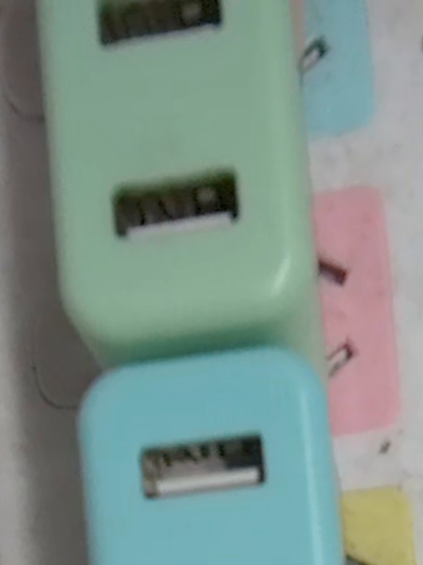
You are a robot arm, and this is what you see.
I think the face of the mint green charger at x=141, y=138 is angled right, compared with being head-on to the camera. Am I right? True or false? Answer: False.
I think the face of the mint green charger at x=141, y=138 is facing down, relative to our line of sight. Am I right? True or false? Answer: False.
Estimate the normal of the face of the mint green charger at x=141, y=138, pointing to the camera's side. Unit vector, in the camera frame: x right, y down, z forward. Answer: x=-0.16, y=-0.42, z=-0.89
